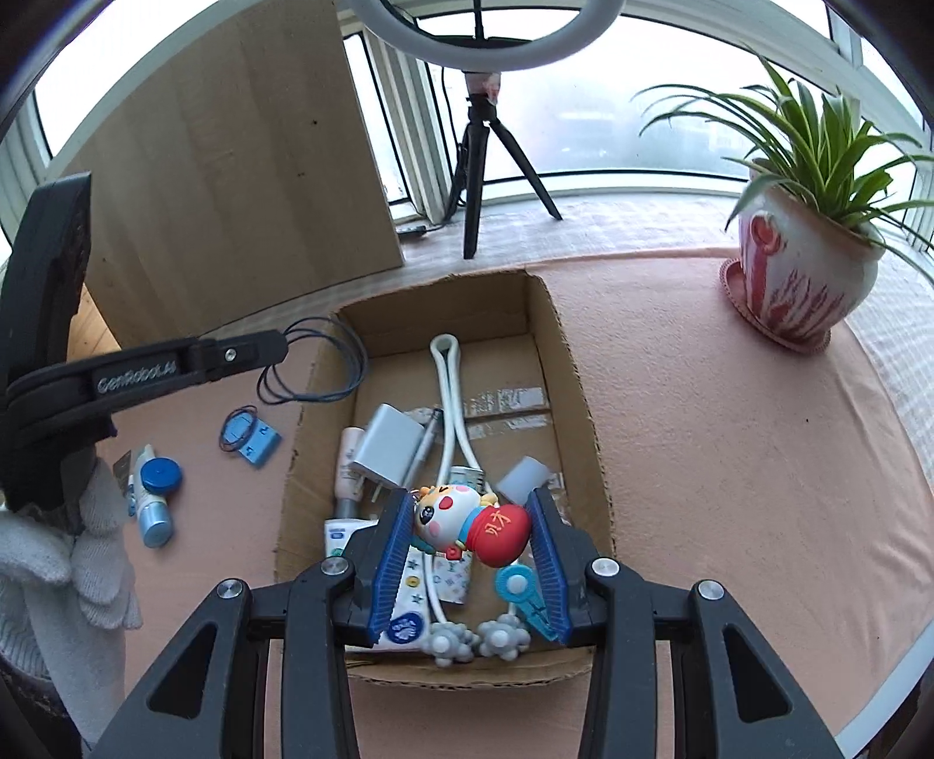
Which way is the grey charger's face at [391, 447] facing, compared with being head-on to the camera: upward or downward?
Up
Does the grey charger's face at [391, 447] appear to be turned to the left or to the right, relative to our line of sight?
Right
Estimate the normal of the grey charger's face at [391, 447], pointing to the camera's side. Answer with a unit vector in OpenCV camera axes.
x=0.53, y=-0.37, z=-0.76
